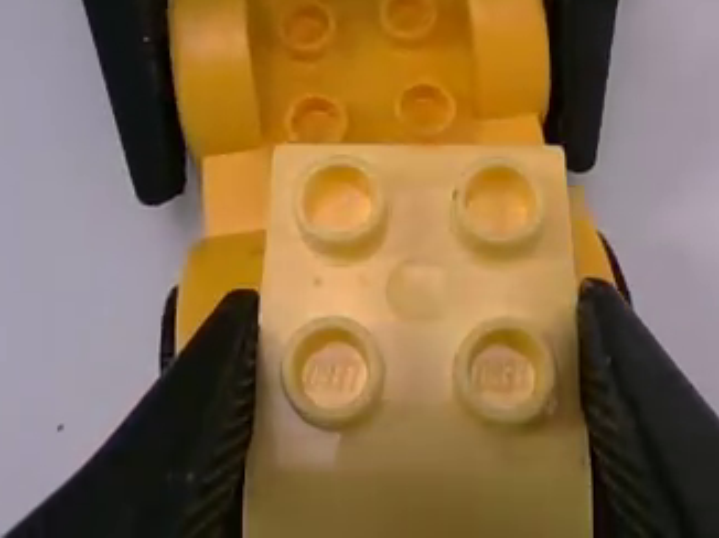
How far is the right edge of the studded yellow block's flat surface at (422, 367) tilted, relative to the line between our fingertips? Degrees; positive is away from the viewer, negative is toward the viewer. 3
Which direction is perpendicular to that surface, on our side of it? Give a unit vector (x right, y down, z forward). (-0.02, -0.19, -0.98)
